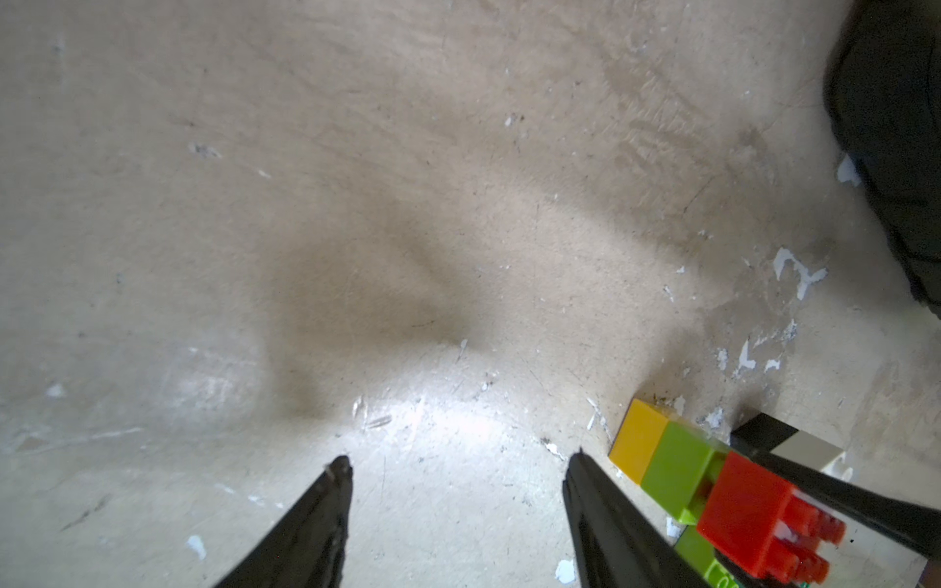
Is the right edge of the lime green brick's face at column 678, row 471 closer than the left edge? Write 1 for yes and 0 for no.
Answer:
1
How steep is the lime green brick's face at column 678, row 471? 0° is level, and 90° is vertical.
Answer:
88°.
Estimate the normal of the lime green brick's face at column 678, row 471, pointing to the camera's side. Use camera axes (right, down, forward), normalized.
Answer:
(-0.86, -0.33, -0.39)
